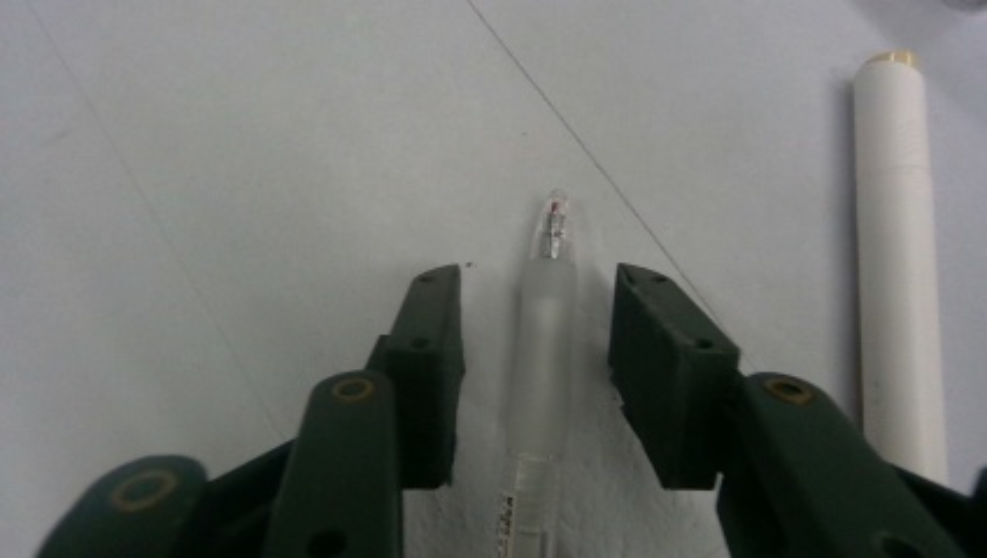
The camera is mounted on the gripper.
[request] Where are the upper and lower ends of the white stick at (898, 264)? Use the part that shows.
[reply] (889, 53) and (907, 476)
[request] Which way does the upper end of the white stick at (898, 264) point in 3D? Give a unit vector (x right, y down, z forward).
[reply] (0.06, -0.99, 0.12)
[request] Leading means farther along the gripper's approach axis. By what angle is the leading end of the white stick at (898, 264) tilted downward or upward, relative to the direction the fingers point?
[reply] Upward by 65°.
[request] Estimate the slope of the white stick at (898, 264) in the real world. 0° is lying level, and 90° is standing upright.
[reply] 2°.
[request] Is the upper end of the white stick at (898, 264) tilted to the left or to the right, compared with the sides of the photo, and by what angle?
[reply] To the left by 2°.
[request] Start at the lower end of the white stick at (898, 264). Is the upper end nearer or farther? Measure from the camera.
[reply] Farther.
